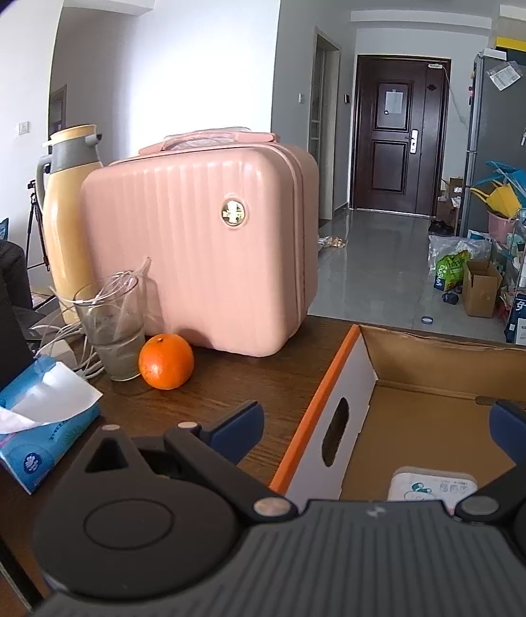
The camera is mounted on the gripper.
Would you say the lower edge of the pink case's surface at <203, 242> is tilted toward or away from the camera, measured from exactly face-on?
Away

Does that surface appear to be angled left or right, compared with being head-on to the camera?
Left

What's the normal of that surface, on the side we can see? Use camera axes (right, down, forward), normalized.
(-0.39, 0.46, -0.80)

